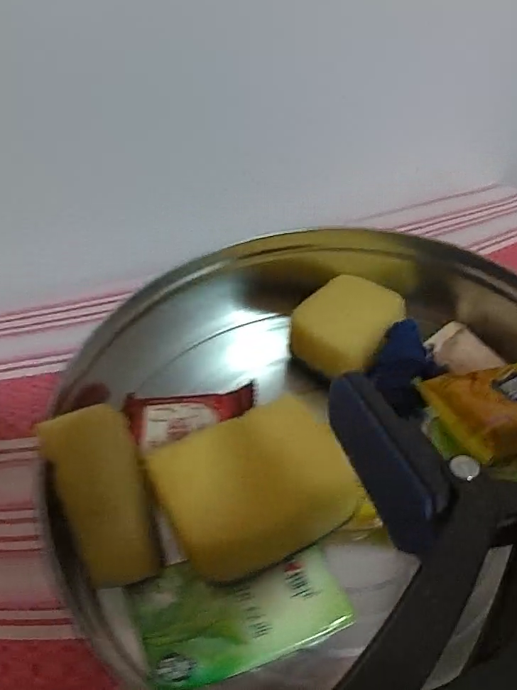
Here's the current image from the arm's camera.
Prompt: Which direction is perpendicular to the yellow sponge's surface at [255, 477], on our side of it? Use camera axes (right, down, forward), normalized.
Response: x=0.02, y=-0.69, z=-0.72

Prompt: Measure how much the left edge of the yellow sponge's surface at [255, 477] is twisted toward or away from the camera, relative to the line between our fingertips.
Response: Away by 9 deg

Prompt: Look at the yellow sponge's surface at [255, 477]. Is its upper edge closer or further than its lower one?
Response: Further

